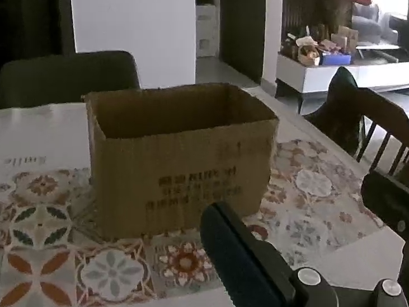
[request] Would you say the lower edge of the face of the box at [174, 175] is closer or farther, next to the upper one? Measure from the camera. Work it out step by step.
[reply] Normal (right, down, forward): x=0.37, y=0.52, z=-0.77
Result: farther
